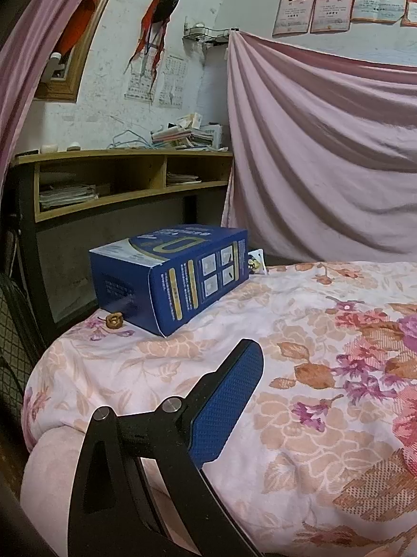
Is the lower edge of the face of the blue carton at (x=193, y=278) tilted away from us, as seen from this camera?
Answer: yes
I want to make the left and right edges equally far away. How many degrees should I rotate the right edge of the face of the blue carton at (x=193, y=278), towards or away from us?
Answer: turn it 49 deg towards us
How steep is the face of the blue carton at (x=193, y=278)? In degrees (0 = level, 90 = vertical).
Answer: 89 deg
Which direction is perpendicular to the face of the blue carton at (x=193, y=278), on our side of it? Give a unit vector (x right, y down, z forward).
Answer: x=0.78, y=0.11, z=-0.62
